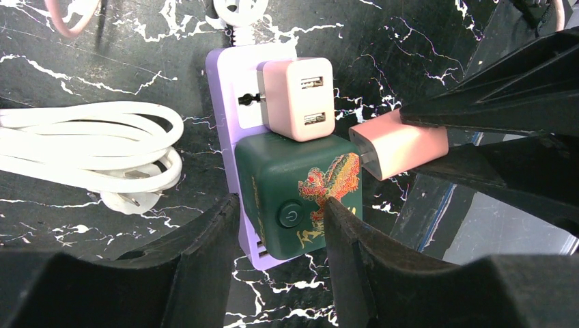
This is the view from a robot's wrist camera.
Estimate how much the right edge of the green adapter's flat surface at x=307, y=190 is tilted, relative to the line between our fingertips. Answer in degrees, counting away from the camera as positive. 20
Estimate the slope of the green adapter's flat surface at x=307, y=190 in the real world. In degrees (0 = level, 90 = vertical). 6 deg.
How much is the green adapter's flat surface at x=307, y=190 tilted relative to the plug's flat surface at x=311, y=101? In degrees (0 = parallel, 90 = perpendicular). 3 deg.
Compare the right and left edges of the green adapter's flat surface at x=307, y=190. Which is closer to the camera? The left edge.
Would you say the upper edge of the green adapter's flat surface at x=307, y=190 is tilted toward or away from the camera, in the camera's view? Toward.
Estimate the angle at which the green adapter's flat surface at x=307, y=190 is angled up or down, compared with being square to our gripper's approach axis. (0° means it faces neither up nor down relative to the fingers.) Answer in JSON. {"direction": "up", "degrees": 33}
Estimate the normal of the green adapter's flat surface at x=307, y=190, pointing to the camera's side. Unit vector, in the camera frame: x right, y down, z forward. x=0.36, y=0.27, z=-0.89
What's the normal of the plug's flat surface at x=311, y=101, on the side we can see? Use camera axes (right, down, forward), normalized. x=0.42, y=0.27, z=-0.87
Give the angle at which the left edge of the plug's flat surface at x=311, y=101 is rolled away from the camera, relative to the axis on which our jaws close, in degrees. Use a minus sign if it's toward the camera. -24
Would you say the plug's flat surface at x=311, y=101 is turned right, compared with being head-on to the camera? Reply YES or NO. YES
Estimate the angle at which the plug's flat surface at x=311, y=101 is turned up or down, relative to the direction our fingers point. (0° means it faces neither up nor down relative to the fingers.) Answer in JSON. {"direction": "up", "degrees": 33}
